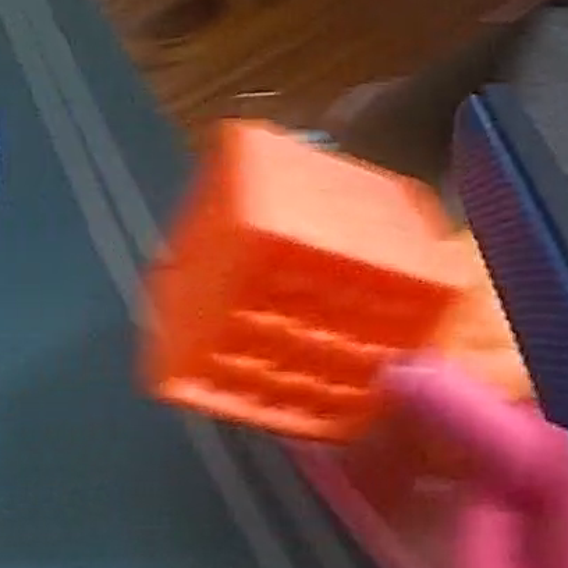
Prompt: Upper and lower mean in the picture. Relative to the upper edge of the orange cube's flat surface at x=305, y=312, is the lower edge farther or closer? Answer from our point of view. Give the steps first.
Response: Normal (right, down, forward): [0.09, 0.59, -0.80]
Result: Farther.

